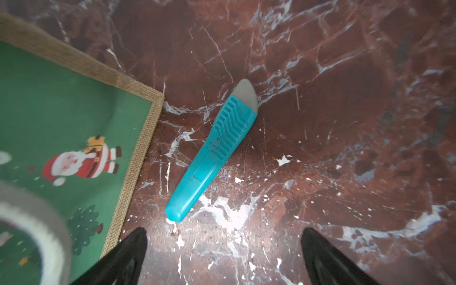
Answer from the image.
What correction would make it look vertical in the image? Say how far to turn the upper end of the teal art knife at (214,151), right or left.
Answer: turn it left by 32 degrees
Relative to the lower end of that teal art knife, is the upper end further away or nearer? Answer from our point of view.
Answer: nearer
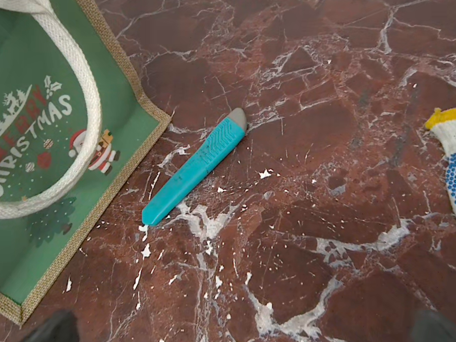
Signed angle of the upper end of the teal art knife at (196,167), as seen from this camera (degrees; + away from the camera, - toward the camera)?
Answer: 7
